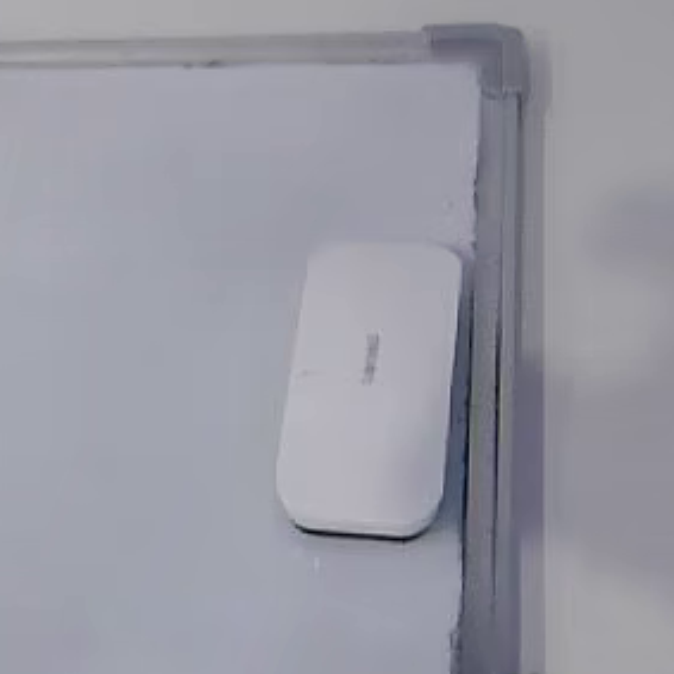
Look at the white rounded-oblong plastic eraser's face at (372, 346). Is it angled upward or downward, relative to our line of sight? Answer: Up
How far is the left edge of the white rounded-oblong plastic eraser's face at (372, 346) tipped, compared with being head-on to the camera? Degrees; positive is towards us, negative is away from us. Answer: 0
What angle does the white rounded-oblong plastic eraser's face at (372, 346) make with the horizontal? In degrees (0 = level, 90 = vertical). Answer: 3°
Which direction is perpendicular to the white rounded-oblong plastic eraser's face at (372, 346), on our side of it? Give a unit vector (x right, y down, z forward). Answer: (-0.03, -0.63, -0.78)
